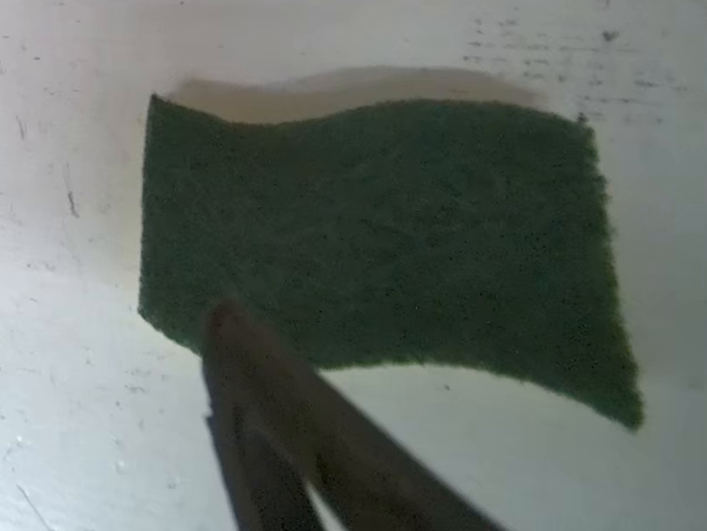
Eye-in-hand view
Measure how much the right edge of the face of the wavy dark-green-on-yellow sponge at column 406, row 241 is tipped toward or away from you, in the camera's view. away by 15°
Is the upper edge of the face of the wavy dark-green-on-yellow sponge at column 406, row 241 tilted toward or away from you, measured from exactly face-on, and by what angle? away by 2°
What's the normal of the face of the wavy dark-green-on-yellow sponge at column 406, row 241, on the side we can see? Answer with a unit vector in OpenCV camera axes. (0.20, 0.00, -0.98)
